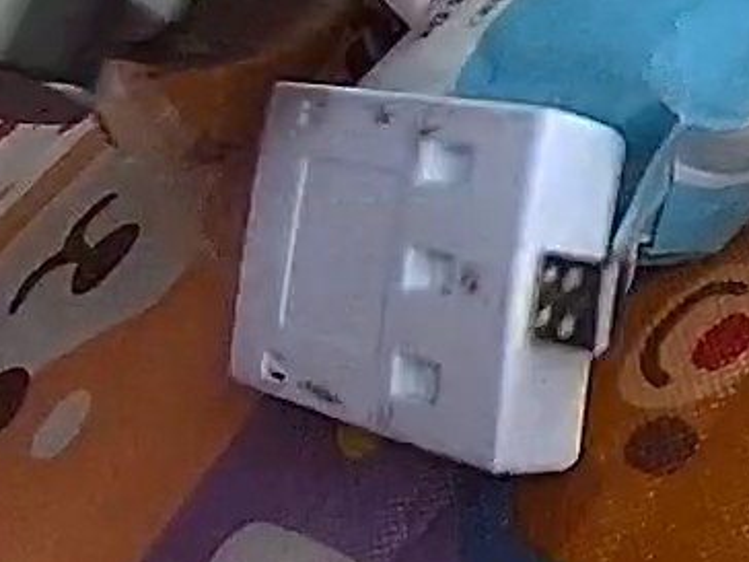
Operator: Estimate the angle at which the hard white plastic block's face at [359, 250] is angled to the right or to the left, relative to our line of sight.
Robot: Left by 46°.
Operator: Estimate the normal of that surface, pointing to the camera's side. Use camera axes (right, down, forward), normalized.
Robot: x=-0.70, y=-0.17, z=-0.70
